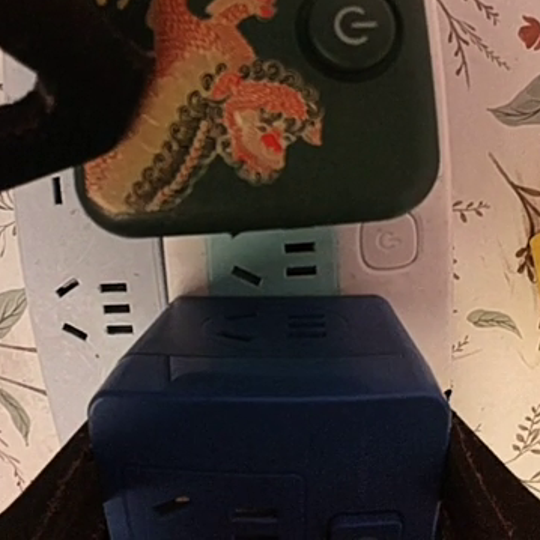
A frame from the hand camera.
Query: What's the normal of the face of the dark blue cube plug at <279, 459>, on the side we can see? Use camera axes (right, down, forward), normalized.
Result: [-0.03, 0.19, -0.98]
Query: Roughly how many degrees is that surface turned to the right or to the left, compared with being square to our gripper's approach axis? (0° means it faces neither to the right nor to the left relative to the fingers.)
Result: left by 2 deg
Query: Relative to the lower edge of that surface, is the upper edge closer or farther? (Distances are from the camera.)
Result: closer
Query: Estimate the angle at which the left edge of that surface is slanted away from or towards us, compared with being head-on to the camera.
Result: away by 1 deg
